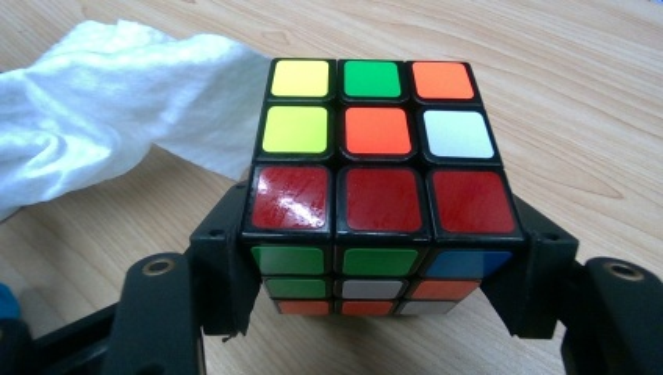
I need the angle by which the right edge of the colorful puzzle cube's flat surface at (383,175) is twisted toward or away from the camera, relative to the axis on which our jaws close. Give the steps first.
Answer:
Normal (right, down, forward): (0.01, -0.53, -0.85)
Line between the fingertips: (1.00, 0.01, 0.01)
Result: 0 deg
